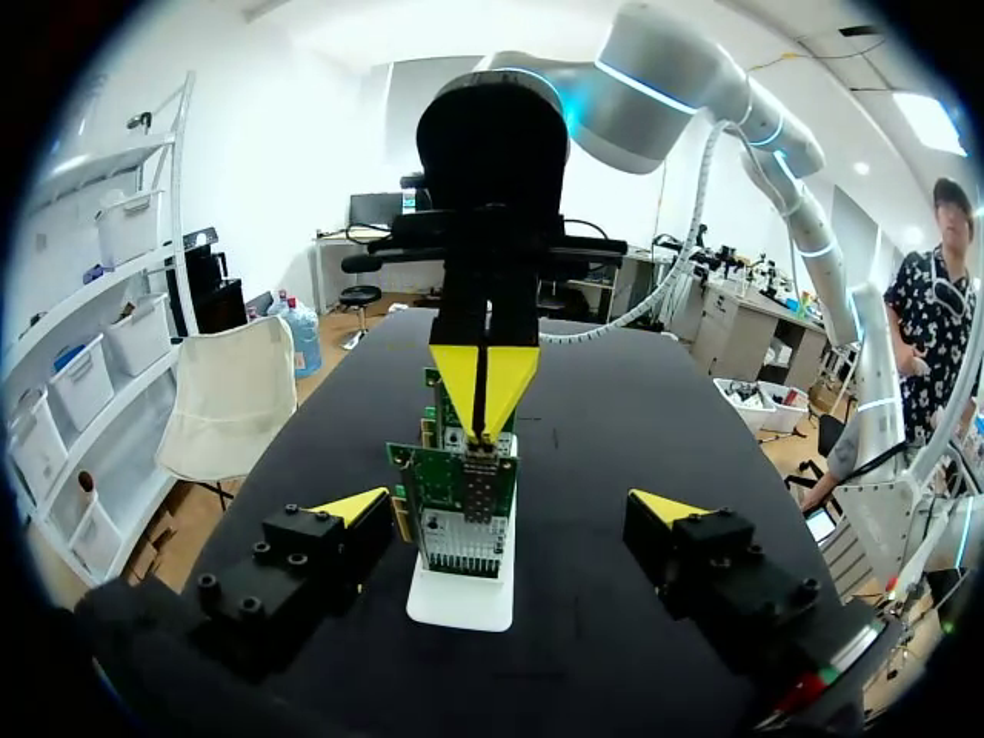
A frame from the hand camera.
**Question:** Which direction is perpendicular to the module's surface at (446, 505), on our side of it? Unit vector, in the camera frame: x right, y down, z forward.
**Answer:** [-0.08, 0.39, -0.92]

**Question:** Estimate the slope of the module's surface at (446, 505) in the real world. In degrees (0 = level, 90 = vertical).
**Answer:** 84°

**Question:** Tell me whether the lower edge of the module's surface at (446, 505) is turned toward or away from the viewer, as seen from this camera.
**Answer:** away

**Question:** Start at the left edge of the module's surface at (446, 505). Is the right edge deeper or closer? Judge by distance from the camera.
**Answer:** closer

